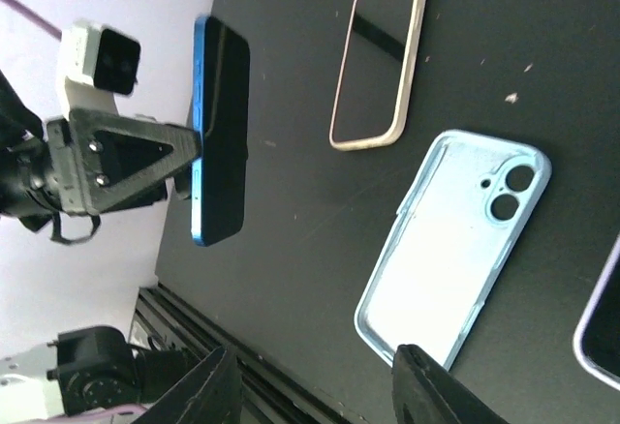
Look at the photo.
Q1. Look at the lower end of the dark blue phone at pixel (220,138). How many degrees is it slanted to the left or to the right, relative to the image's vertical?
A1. 1 degree left

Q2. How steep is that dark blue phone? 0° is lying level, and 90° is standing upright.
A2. 15 degrees

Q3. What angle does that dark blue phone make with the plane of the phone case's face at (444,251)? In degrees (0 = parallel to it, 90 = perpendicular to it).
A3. 15 degrees

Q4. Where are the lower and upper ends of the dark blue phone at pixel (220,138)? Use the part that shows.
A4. (219,245) and (221,18)

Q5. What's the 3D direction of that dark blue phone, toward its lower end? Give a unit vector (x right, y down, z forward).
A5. x=-0.06, y=0.98, z=0.19

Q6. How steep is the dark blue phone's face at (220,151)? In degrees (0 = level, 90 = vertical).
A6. 66 degrees

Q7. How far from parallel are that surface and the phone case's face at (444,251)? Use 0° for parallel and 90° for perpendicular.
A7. 66 degrees

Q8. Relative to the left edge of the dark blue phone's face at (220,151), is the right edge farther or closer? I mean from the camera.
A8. farther

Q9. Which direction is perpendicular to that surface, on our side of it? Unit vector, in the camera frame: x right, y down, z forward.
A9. x=0.86, y=0.16, z=-0.48

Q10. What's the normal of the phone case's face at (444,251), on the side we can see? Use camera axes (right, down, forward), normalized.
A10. x=-0.77, y=-0.20, z=-0.60

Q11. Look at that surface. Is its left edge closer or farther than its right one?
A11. farther

